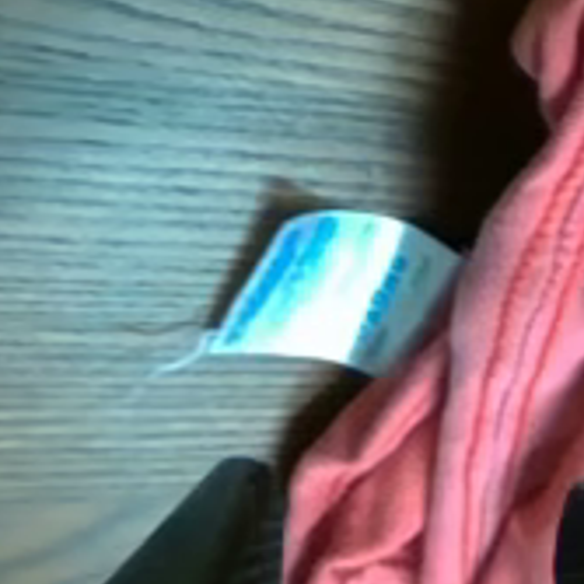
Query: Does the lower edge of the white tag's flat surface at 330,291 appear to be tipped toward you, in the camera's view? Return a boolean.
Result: false
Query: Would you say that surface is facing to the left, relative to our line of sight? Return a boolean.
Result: false
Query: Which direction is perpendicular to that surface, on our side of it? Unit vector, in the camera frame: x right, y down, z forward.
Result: [0.19, 0.66, -0.73]
